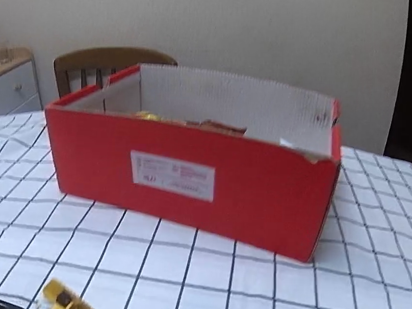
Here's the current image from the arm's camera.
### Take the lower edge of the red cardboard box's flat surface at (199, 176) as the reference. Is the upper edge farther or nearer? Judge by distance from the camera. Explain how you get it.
Normal (right, down, forward): x=-0.33, y=0.44, z=-0.83
Result: Nearer

